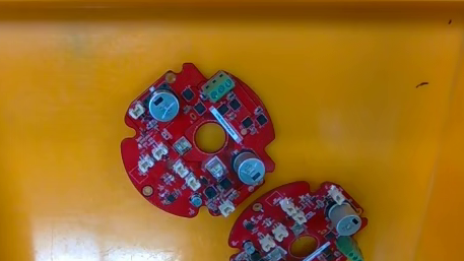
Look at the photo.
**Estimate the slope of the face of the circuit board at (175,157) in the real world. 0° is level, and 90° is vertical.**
10°

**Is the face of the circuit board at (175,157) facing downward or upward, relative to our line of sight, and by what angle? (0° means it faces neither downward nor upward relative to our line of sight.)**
Down by 15°

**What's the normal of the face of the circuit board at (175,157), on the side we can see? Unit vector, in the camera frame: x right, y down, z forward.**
[0.20, 0.20, -0.96]

